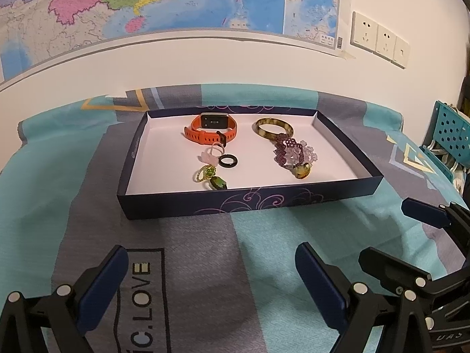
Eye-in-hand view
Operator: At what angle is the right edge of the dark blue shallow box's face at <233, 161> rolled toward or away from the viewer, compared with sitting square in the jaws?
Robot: 0°
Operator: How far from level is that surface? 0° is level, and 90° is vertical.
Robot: 1°
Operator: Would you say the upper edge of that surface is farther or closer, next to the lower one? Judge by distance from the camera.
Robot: Farther
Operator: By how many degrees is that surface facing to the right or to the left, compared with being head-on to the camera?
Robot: 8° right
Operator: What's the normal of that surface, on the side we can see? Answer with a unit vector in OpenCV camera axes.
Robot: [0.10, -0.75, -0.66]
